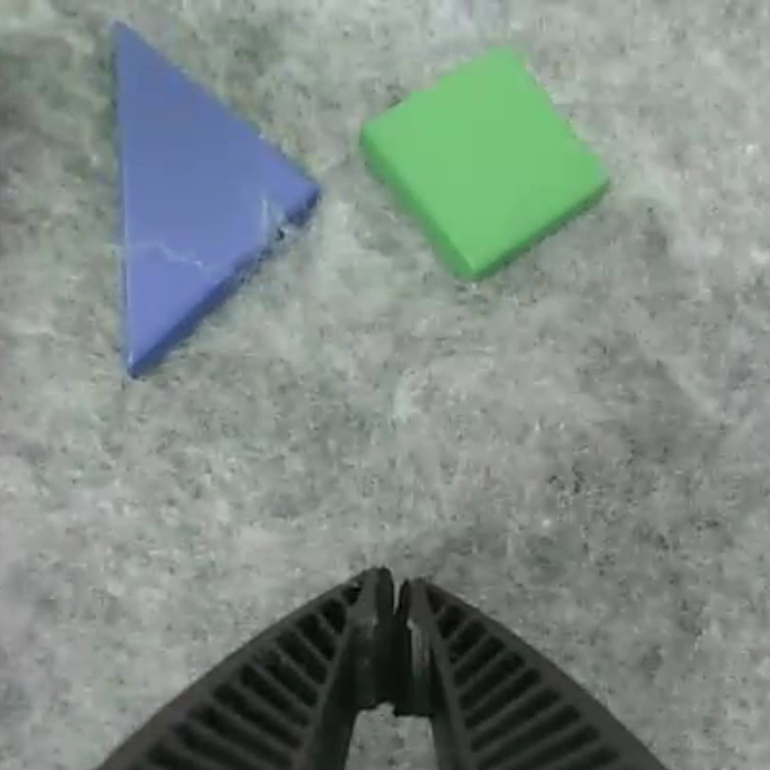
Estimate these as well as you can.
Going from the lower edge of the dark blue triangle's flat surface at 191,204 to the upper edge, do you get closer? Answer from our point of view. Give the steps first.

Normal (right, down, forward): x=0.14, y=-0.29, z=-0.95
Result: No.

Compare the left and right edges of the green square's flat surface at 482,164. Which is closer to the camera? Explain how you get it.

Normal (right, down, forward): x=0.11, y=-0.29, z=-0.95
Result: The left edge.

